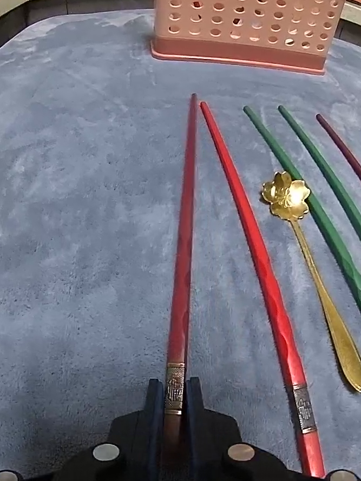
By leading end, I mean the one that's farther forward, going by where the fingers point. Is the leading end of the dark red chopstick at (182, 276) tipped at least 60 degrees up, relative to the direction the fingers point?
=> Nope
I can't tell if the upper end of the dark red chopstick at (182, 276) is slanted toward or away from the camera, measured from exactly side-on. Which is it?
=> Away
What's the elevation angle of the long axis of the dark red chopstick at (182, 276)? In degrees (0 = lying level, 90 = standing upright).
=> 0 degrees
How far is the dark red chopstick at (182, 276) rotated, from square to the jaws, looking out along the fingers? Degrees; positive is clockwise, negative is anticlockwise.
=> 5
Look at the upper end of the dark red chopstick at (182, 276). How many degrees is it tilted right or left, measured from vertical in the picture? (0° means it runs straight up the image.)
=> 4 degrees right
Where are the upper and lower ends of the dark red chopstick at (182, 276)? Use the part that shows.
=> (193, 94) and (169, 458)
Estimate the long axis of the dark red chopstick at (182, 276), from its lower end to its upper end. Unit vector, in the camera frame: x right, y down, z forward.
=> x=0.06, y=-0.80, z=0.60
